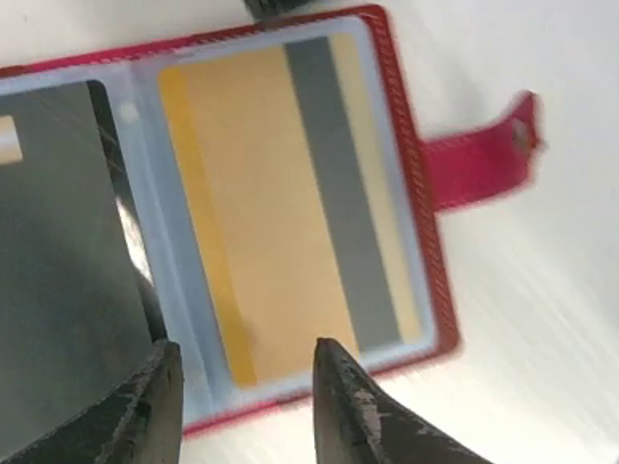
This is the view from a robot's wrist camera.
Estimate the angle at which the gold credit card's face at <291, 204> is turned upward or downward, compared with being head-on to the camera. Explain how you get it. Normal (right, down, forward): x=0.32, y=-0.04, z=-0.95
Result: 4° up
